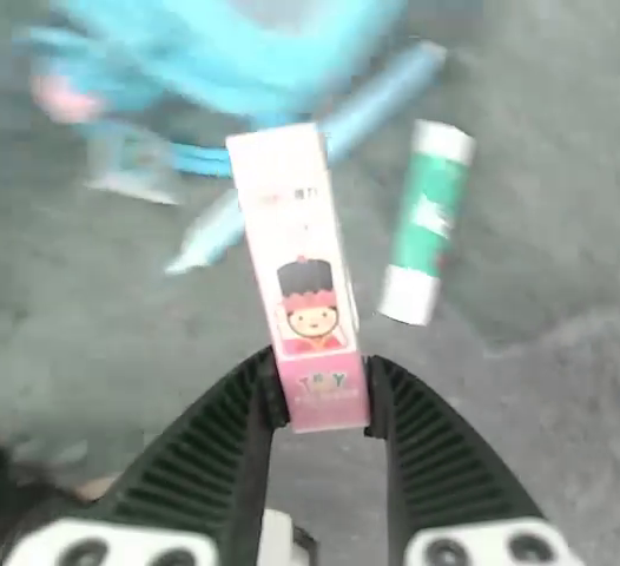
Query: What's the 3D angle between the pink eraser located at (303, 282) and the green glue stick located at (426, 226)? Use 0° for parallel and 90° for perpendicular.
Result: 25°
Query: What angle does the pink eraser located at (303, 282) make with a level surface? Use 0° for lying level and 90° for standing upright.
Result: 9°
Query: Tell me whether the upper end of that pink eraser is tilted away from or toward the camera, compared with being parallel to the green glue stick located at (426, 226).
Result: toward the camera
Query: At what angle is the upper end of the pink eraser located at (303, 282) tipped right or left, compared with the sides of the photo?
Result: 13° left
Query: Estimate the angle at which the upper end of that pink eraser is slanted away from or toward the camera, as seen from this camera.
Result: 20° toward the camera
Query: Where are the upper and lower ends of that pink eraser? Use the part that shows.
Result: (268, 129) and (337, 432)
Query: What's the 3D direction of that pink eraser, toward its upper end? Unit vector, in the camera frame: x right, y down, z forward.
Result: (-0.20, -0.93, -0.31)
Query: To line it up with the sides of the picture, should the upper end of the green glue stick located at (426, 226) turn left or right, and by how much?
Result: turn it 14° left
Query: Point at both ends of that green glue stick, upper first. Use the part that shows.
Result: (450, 124) and (403, 322)
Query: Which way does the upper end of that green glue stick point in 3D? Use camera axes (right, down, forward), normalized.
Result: (0.20, -0.97, -0.17)
